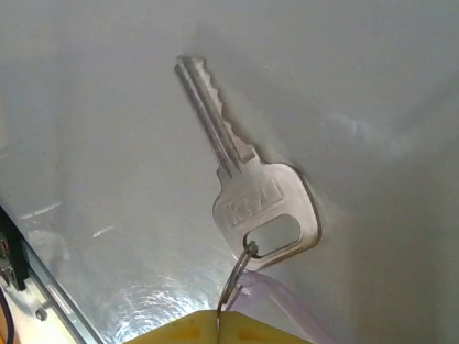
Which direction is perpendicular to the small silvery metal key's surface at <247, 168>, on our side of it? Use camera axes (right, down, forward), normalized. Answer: [-0.74, 0.31, -0.59]
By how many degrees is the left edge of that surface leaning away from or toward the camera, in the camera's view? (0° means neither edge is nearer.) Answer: 49 degrees away
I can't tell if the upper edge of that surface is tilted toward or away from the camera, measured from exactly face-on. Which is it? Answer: toward
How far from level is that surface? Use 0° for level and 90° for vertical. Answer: 2 degrees
